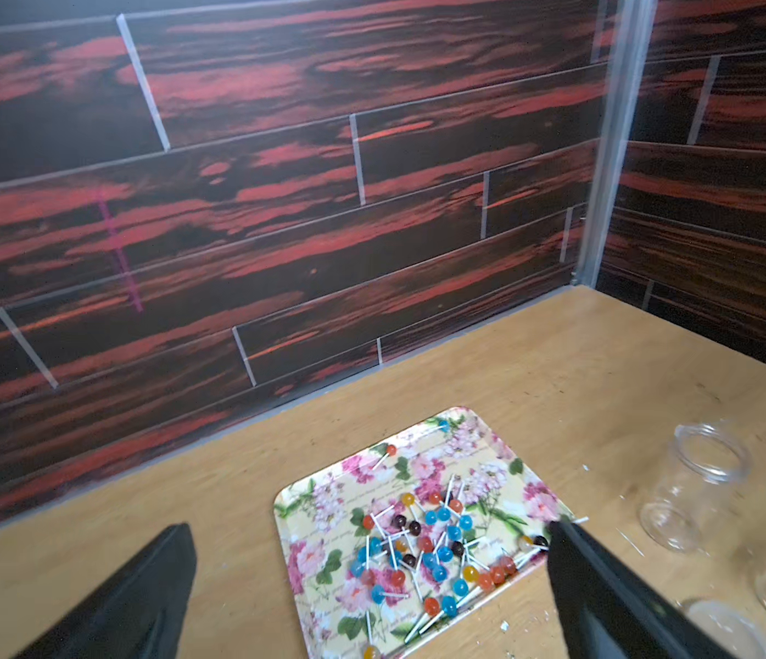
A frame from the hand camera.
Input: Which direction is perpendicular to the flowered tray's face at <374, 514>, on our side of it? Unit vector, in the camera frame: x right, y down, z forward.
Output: (-0.09, -0.83, -0.55)
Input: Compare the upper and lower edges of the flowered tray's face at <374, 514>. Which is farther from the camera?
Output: the upper edge
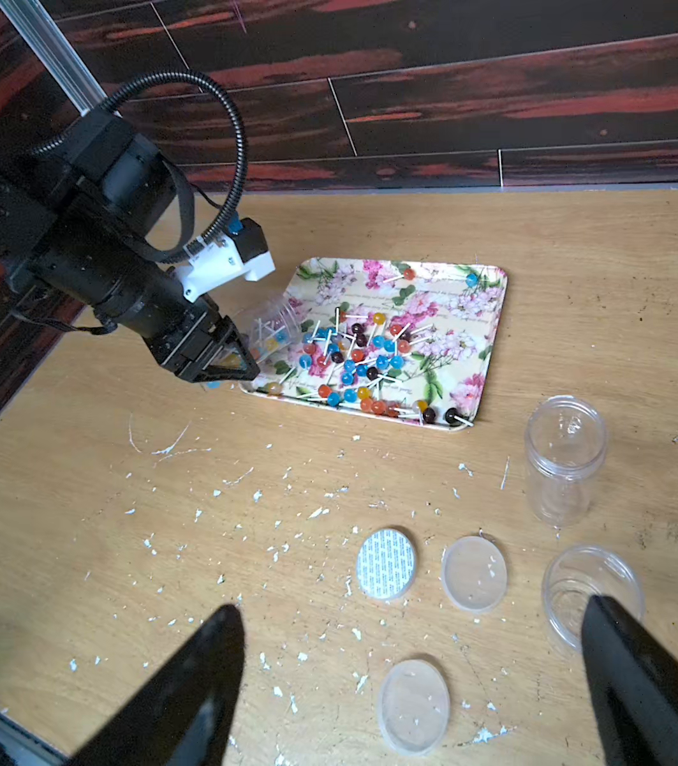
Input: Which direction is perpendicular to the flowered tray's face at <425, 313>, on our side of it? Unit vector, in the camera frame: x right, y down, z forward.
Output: (-0.35, -0.52, -0.77)
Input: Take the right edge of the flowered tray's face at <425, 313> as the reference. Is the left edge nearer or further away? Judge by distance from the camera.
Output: further away
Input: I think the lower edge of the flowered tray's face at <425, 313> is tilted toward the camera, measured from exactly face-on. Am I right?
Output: yes
